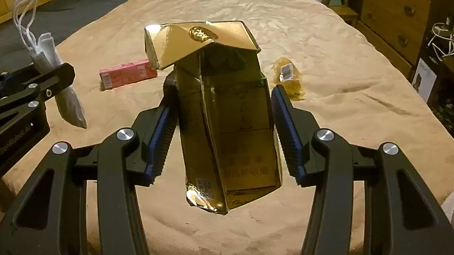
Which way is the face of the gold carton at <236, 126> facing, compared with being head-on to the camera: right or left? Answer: Right
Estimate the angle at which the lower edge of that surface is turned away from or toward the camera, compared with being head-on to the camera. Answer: Away by 10 degrees
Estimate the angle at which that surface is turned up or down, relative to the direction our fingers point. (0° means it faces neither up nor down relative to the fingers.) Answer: Up by 29 degrees
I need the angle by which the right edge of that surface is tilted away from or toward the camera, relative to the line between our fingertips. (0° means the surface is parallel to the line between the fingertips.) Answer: Away by 6 degrees
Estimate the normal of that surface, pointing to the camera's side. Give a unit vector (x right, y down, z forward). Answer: x=0.12, y=0.17, z=-0.98
